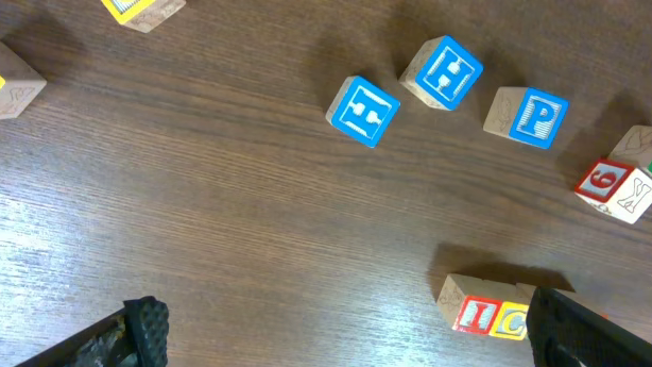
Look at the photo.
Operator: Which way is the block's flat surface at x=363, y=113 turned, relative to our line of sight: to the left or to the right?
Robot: To the right.
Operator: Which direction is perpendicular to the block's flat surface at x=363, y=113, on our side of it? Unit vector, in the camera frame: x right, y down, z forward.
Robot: x=0.09, y=0.28, z=-0.96
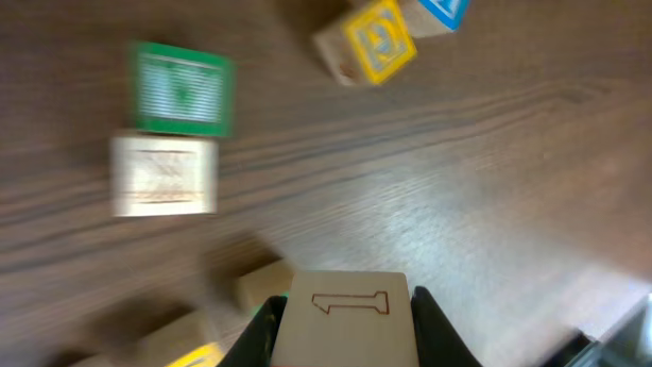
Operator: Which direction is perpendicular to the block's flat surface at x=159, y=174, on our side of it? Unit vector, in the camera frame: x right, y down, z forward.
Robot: x=0.46, y=0.24, z=-0.86
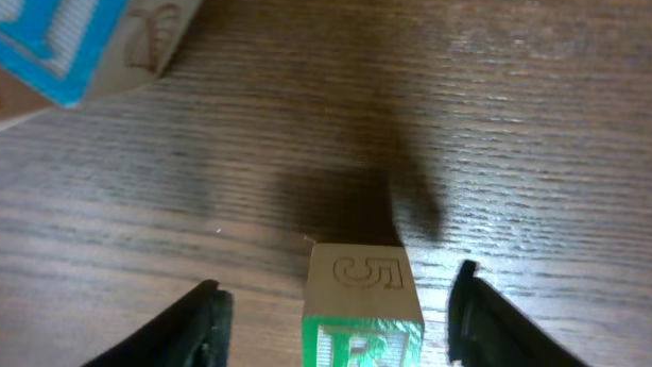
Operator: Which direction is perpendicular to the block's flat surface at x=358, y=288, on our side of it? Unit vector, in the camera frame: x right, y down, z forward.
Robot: x=0.02, y=-0.90, z=-0.45
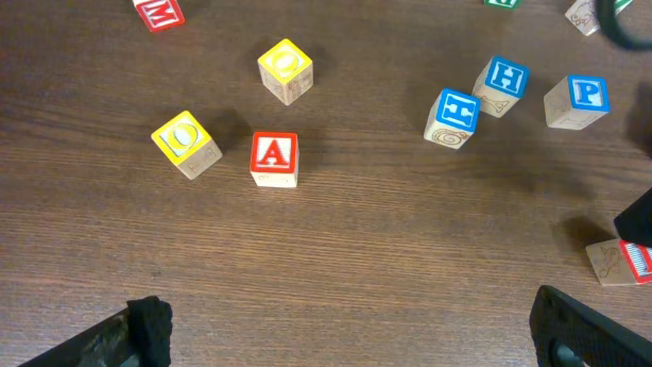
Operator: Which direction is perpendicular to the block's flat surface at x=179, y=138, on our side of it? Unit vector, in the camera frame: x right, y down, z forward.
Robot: x=0.03, y=-0.25, z=-0.97
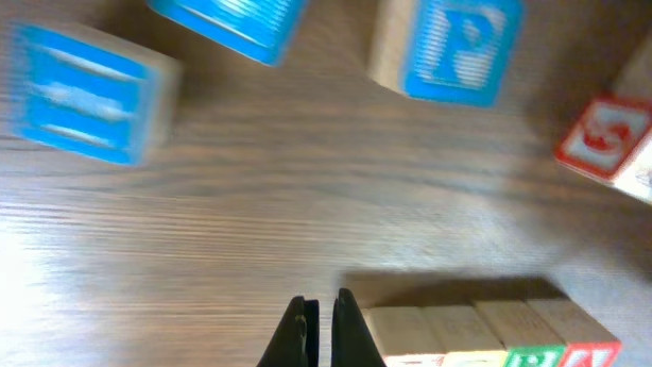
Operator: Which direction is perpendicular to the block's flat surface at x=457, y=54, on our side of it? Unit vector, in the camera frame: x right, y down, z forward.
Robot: x=0.15, y=0.38, z=-0.91
